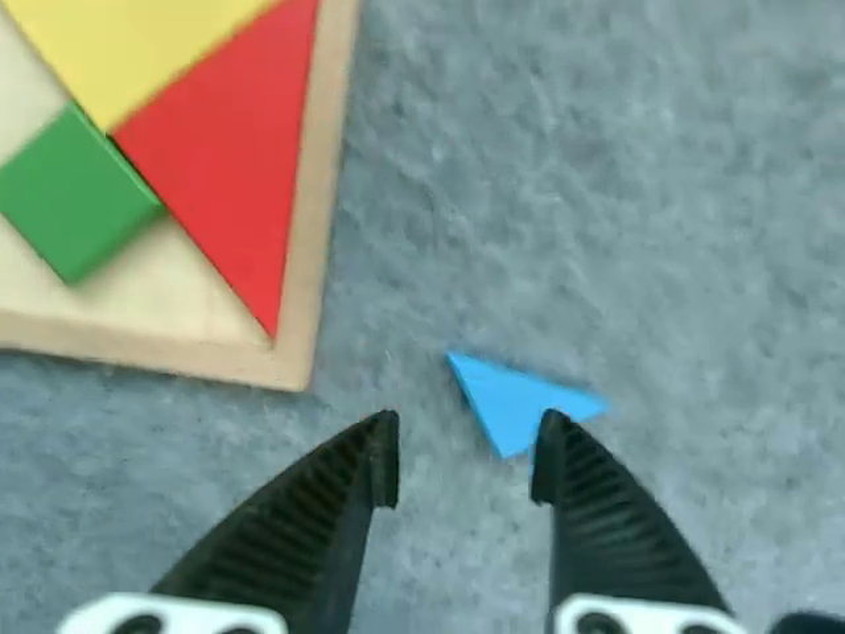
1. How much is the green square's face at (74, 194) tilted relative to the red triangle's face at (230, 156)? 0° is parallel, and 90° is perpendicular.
1 degree
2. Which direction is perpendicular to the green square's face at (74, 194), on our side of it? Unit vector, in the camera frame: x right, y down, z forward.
(-0.01, 0.13, -0.99)
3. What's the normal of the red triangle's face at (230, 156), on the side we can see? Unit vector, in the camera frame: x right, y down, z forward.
(-0.01, 0.11, -0.99)
